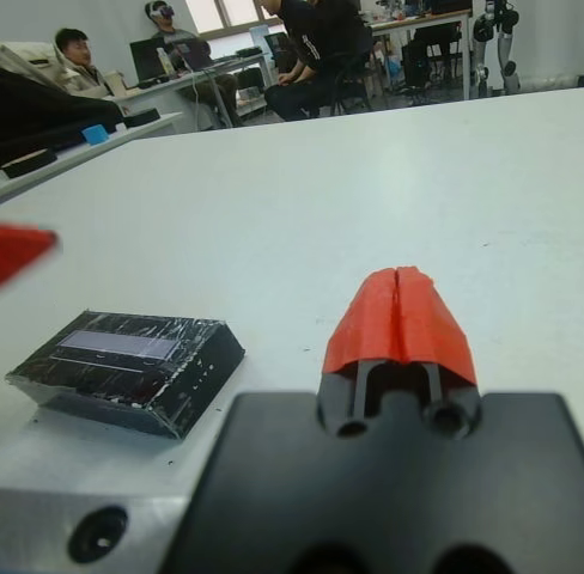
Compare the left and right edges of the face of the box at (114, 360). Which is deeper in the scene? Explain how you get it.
Normal (right, down, forward): (-0.34, -0.78, -0.53)
Result: Left.
